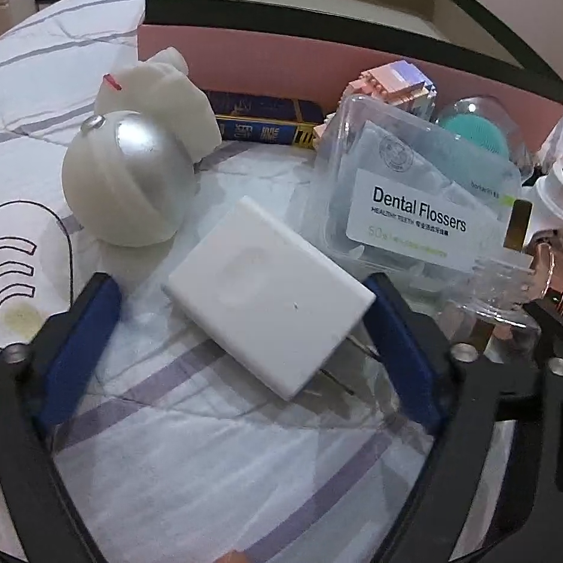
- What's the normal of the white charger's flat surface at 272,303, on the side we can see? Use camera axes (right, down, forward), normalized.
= (-0.06, -0.05, -1.00)
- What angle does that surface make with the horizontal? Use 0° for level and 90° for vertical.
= 29°
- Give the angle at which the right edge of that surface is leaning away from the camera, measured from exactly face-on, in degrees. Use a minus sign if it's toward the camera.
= -5
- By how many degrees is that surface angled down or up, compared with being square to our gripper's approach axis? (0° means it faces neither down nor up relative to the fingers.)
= Up by 34°
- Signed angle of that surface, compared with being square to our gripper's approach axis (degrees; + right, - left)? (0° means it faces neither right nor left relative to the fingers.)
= -13
